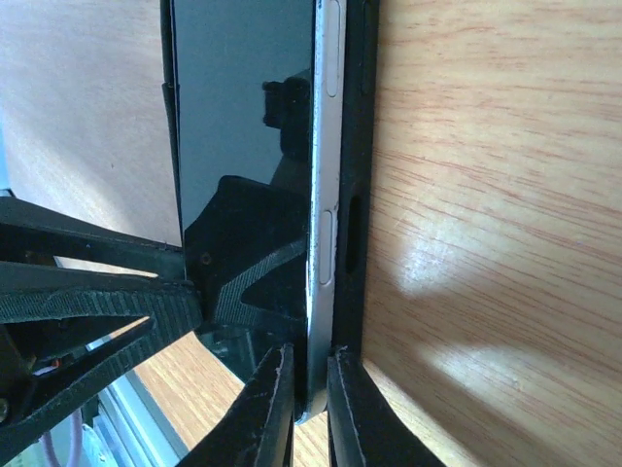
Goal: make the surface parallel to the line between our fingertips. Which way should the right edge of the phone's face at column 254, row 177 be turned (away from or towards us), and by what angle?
turn it away from us by 45 deg
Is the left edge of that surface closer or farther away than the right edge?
farther away
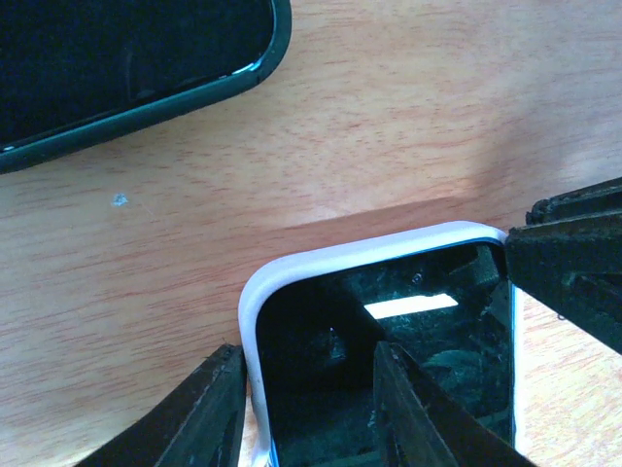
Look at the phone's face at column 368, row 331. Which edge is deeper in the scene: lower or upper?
lower
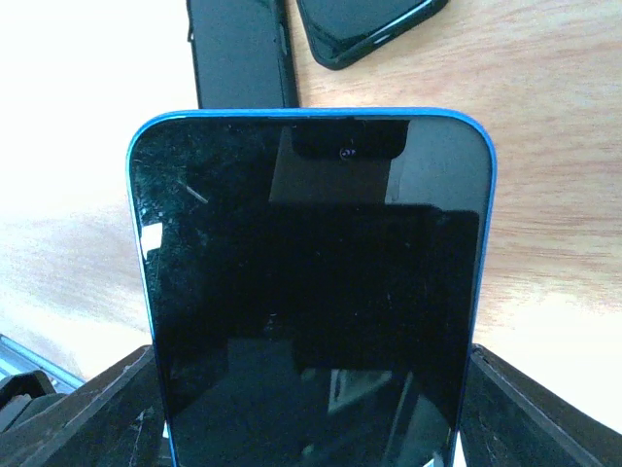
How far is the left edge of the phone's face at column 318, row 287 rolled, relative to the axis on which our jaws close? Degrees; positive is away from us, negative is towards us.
1
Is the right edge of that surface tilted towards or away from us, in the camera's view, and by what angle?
towards by 1 deg
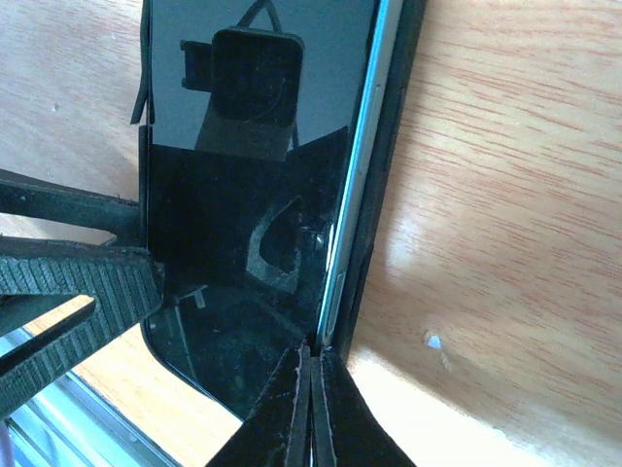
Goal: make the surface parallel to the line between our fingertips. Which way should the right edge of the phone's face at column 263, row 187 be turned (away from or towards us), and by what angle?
turn it away from us by 29 deg
